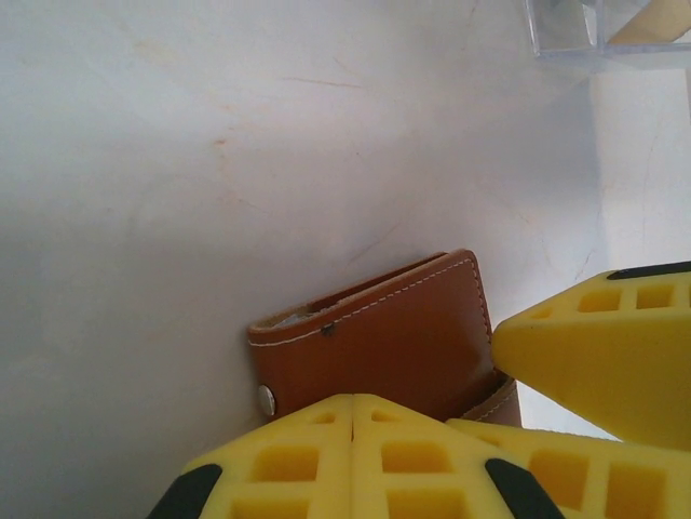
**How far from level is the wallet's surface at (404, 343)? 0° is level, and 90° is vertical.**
5°

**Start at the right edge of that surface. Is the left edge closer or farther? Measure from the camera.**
closer

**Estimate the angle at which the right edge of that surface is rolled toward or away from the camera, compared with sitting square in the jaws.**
away from the camera by 39°

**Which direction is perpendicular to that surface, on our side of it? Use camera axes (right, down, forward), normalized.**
[0.61, -0.07, -0.79]

